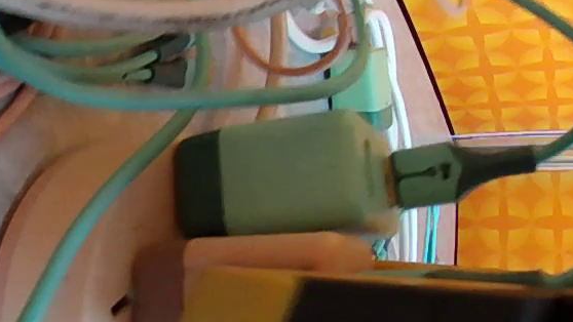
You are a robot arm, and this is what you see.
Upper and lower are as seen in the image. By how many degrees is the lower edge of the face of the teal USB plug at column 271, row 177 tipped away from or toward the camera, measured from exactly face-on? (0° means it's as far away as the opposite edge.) toward by 8°
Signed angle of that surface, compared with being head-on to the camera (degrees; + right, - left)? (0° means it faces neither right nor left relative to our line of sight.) -23
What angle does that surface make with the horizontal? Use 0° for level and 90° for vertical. 88°
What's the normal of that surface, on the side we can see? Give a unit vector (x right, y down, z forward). (-0.36, -0.15, -0.92)
